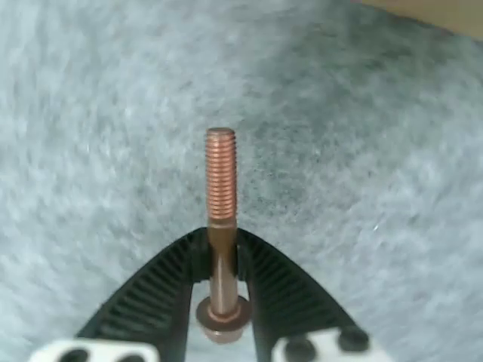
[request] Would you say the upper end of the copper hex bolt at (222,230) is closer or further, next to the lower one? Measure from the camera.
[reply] Closer
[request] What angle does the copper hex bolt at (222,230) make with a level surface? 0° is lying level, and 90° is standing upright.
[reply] 7°
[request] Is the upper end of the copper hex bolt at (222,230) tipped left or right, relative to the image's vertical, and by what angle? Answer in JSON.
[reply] {"direction": "left", "degrees": 1}
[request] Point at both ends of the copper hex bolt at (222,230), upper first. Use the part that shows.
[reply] (219,128) and (225,342)
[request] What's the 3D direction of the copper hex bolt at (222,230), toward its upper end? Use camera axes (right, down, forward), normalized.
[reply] [-0.01, -0.96, -0.27]
